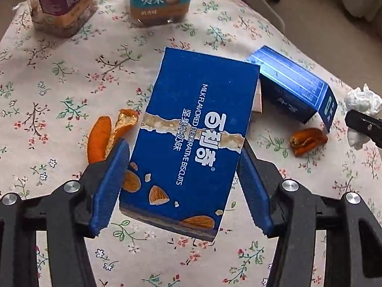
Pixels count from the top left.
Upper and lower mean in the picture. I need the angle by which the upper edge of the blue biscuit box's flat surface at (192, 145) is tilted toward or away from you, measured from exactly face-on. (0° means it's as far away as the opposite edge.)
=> 7 degrees away from me.
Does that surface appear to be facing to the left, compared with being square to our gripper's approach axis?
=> Yes.
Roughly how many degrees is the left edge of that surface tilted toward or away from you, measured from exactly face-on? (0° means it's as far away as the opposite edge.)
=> 6 degrees away from me.
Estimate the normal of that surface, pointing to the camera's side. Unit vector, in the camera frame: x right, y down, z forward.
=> x=-0.12, y=-0.13, z=-0.98
